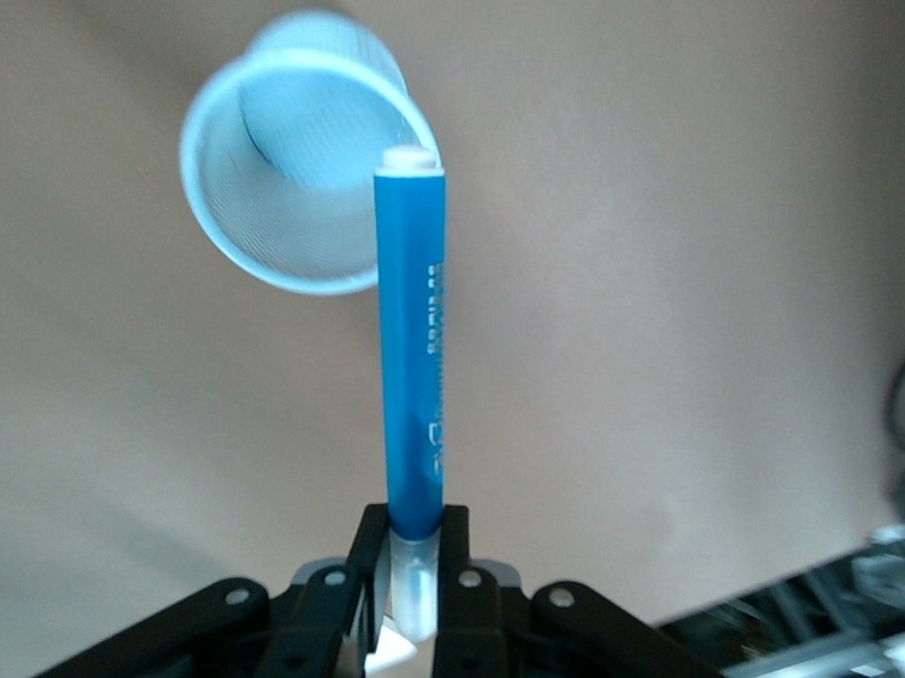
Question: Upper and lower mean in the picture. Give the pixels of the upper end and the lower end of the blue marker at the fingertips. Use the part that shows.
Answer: x=409, y=146 and x=416, y=640

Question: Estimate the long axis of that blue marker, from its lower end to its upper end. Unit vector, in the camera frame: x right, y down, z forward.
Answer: [0.01, -0.94, -0.35]

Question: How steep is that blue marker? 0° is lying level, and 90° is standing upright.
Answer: 18 degrees

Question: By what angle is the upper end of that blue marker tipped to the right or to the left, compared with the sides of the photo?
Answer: 1 degree left

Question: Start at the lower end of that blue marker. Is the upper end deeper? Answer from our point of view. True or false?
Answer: false

